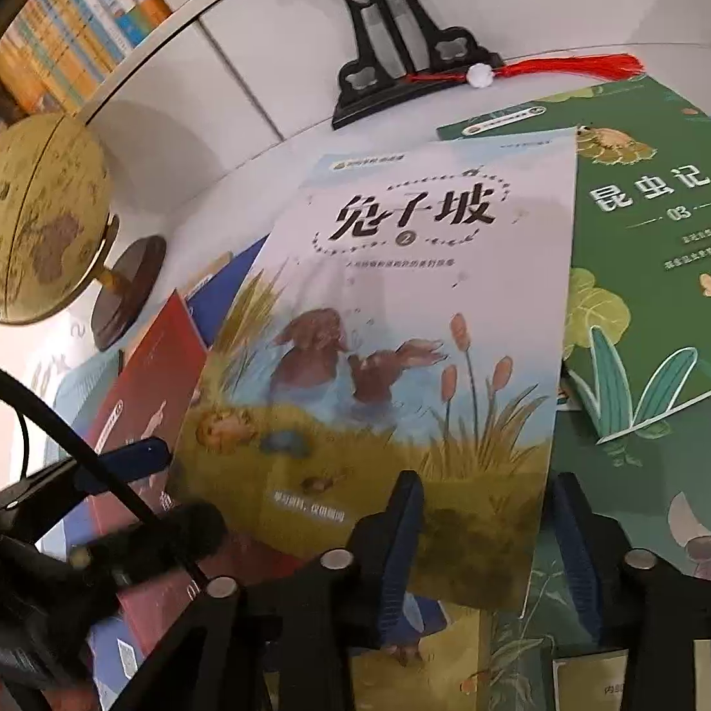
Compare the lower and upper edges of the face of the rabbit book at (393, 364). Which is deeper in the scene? upper
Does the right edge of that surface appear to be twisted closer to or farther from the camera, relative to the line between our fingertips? closer
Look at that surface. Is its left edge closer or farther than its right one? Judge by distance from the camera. farther
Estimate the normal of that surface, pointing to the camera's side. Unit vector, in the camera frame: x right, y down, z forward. [-0.43, -0.46, -0.78]
